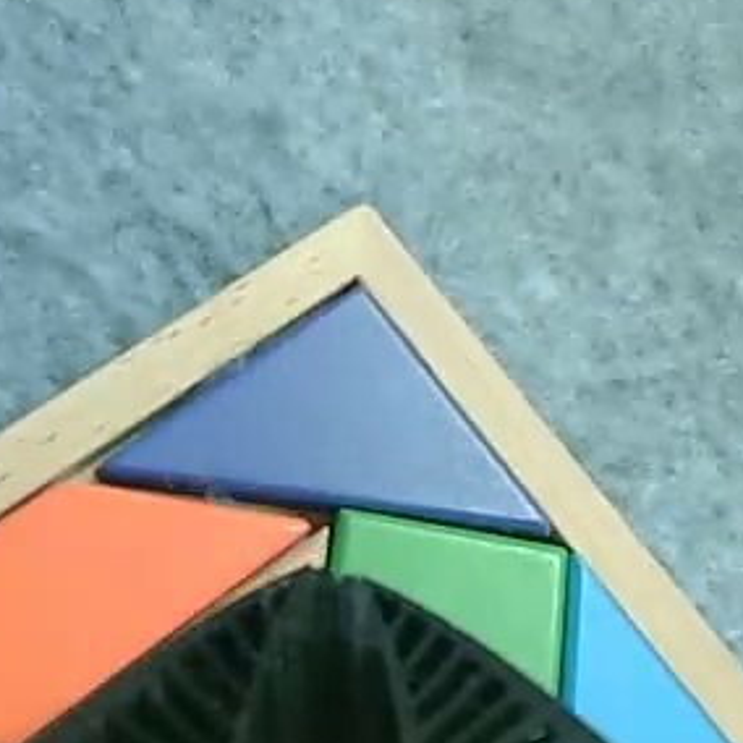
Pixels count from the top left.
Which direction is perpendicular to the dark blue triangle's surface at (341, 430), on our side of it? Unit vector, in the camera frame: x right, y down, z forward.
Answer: x=0.24, y=-0.33, z=-0.91
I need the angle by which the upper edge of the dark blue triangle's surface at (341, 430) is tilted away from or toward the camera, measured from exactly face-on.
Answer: 17 degrees away
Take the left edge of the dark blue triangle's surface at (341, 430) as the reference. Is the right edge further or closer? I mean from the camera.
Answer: Further
